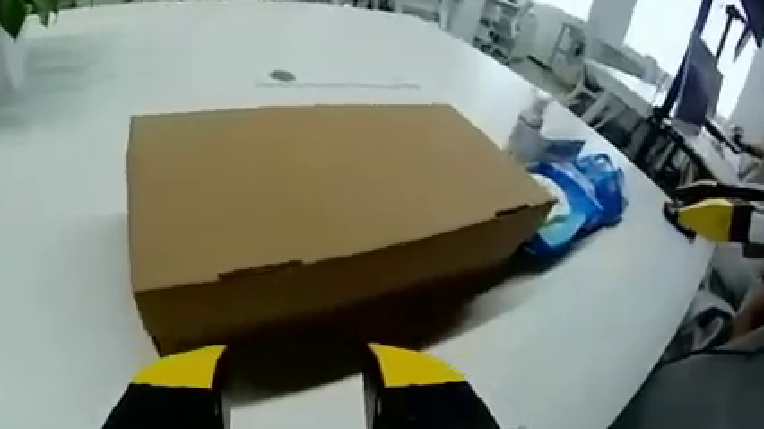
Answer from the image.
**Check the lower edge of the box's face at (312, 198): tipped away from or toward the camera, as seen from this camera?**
toward the camera

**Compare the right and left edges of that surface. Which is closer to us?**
the left edge

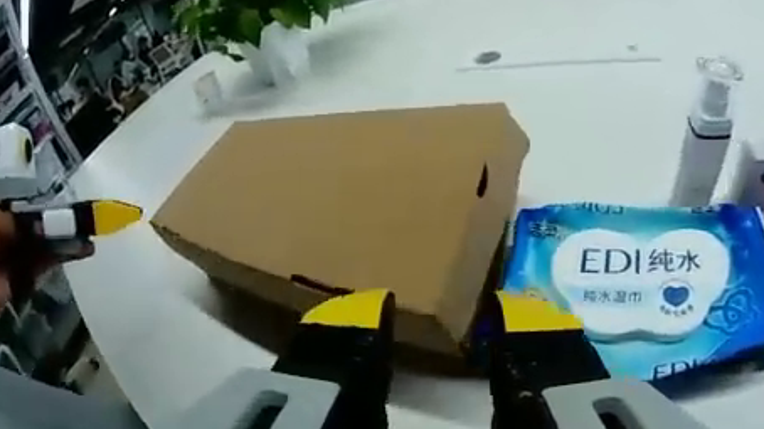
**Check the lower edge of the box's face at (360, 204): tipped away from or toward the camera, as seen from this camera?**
toward the camera

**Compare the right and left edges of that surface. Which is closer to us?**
the right edge

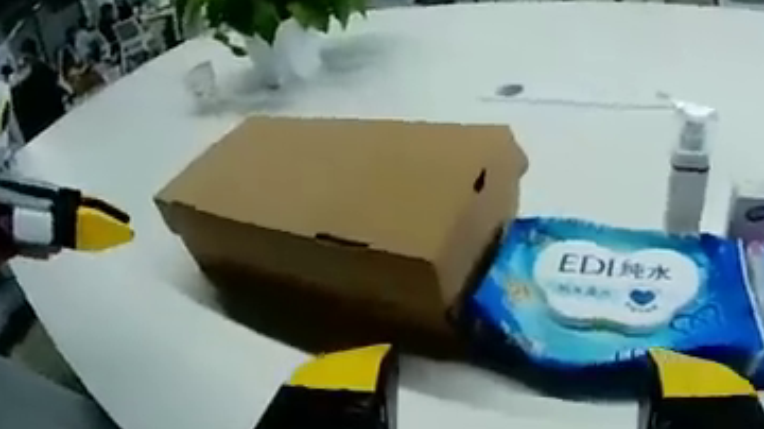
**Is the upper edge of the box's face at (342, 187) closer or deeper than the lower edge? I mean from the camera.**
deeper

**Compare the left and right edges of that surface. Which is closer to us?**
the right edge

